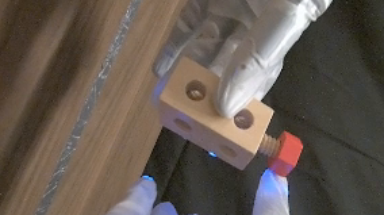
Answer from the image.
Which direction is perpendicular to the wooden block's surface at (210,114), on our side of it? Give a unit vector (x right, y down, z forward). (0.09, -0.40, -0.91)
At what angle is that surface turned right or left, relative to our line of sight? right by 9°
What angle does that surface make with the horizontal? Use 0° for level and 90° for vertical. 82°
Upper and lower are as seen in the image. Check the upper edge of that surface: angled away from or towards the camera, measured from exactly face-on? away
